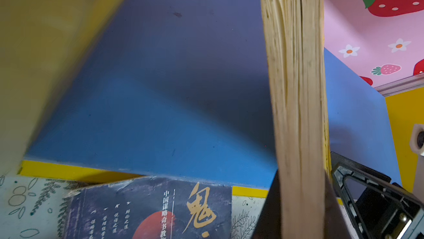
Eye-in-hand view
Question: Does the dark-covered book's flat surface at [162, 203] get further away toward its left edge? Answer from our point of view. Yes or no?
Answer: no

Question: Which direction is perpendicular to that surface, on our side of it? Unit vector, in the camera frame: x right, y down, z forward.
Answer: [0.38, -0.01, -0.93]

